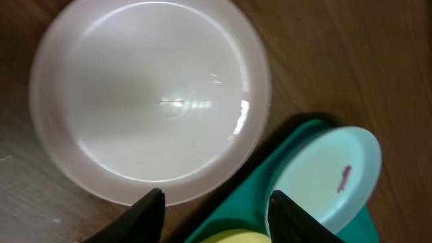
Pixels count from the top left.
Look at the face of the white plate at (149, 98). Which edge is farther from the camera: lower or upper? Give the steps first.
Normal (right, down, forward): (0.42, 0.25, -0.87)
Result: The lower edge.
